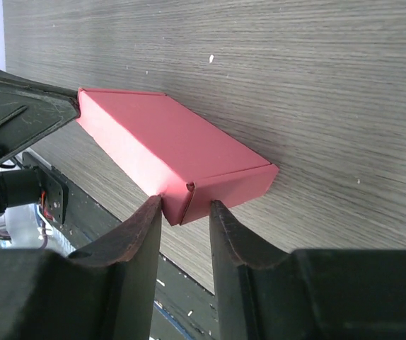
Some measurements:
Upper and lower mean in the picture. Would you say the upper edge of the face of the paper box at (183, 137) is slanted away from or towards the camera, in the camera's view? away from the camera
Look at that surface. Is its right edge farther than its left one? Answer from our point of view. yes
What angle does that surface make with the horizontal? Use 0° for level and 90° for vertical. 88°
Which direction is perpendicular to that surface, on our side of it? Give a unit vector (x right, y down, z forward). [0.31, -0.83, -0.46]
